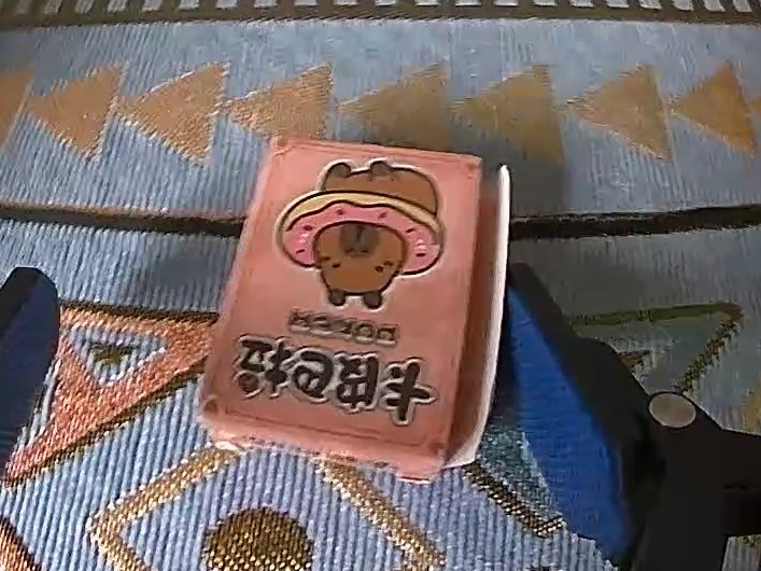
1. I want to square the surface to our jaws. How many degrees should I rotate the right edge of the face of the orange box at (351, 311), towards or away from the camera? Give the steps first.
Normal (right, down, forward): (0.01, -0.35, -0.94)
Line between the fingertips: (0.98, -0.02, 0.18)
Result: Turn it 9 degrees away from the camera
